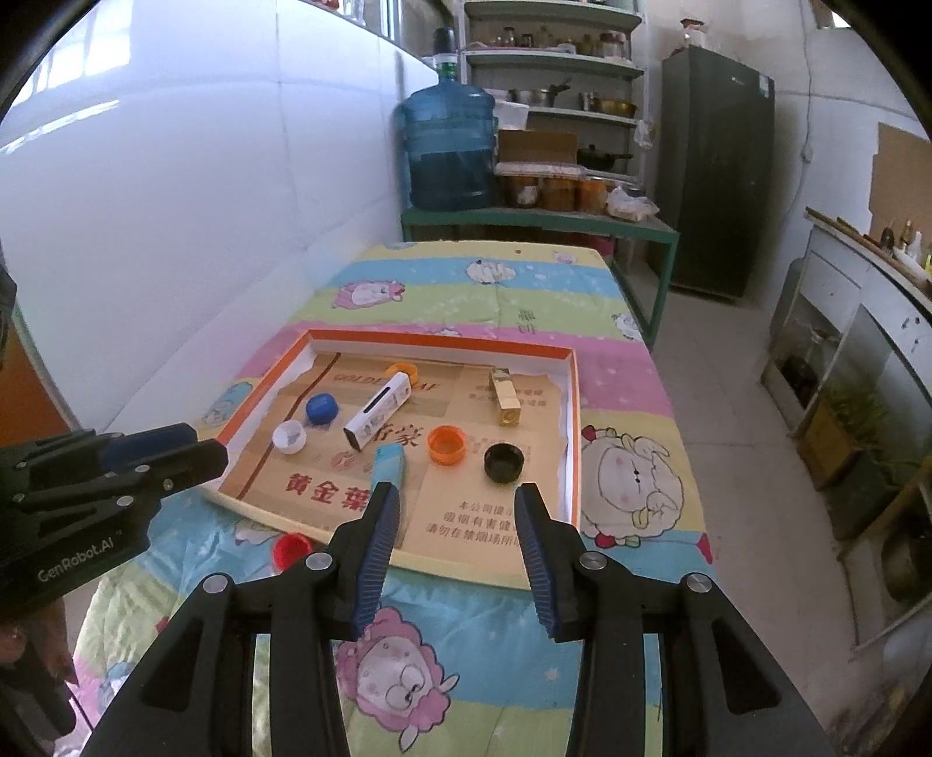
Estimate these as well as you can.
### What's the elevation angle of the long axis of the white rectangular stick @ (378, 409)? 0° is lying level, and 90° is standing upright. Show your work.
Ends: upper (409, 375); lower (348, 444)
Axis, lower to upper (right, down, forward): [0.47, -0.62, 0.63]
Up: [-0.03, -0.78, -0.63]
Result: 4°

